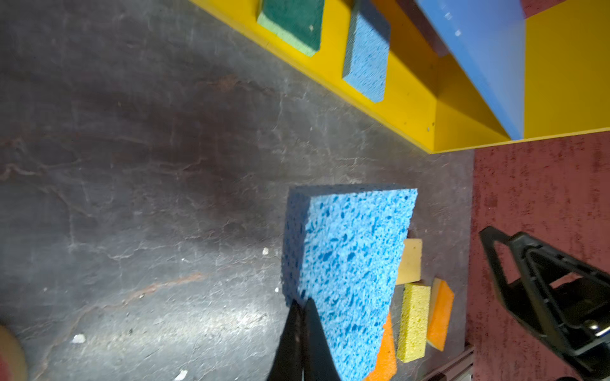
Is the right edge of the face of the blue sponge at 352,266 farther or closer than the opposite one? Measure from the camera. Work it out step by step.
Normal (right, down, forward): [0.58, 0.24, -0.78]
Result: Farther
